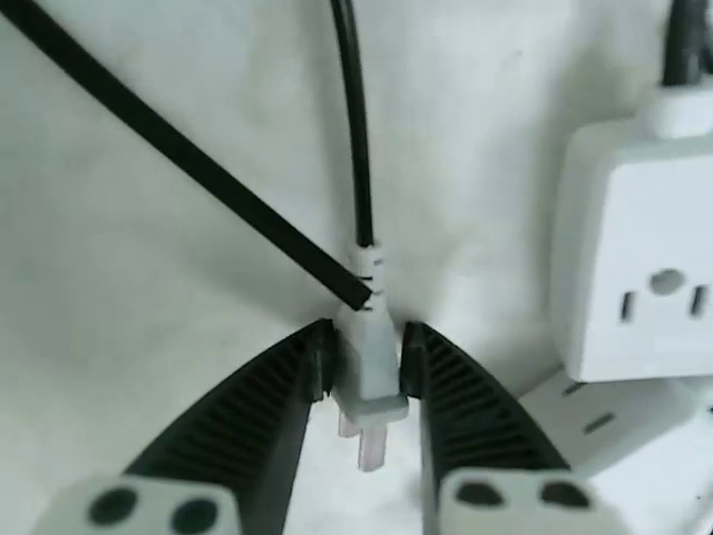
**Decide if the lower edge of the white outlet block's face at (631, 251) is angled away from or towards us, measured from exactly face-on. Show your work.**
Normal (right, down, forward): (-0.09, 0.52, -0.85)
Result: away

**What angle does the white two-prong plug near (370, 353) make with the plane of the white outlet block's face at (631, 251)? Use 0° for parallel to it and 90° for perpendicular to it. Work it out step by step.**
Ends: lower (367, 470); upper (373, 245)
Axis, upper to lower (right, down, forward): (-0.02, 0.99, 0.16)
Other normal: (-0.09, 0.52, -0.85)
Result: 22 deg

